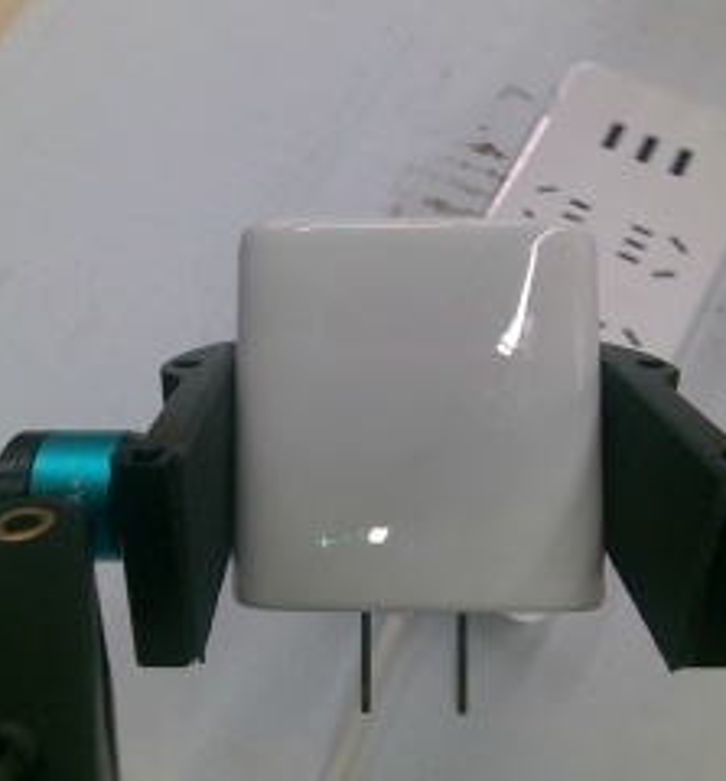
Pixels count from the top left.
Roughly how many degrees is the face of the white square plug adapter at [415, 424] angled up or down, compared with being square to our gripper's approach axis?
up by 22 degrees
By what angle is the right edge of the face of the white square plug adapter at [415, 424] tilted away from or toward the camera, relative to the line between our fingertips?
toward by 2 degrees
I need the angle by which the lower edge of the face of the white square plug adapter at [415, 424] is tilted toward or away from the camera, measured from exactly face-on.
toward by 1 degree
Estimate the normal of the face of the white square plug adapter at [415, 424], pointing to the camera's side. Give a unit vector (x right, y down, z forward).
[-0.01, -0.07, -1.00]
